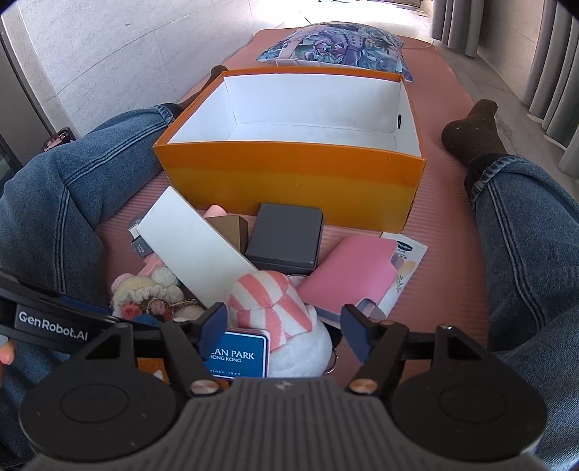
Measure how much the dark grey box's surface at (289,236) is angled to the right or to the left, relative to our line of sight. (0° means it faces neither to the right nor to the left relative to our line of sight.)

6 degrees left

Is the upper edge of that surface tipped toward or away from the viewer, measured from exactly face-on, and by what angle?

34 degrees away

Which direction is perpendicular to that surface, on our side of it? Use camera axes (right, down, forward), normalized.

[-0.09, -0.55, -0.83]

